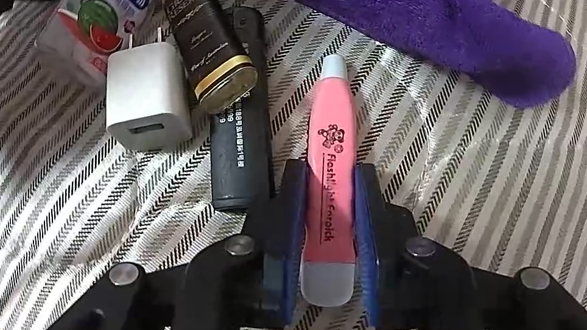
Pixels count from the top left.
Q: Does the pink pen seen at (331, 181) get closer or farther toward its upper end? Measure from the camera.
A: Farther.
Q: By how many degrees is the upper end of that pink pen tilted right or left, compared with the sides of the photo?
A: Right by 1 degree.
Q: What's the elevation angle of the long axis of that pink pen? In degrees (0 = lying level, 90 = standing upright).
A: 4 degrees.
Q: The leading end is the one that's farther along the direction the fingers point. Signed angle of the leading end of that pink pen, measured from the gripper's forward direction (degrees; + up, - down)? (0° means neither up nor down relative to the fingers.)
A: 44
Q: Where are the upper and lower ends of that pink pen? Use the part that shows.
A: (333, 54) and (329, 307)
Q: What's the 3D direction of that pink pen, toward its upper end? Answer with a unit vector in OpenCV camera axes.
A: x=0.05, y=-0.95, z=0.30
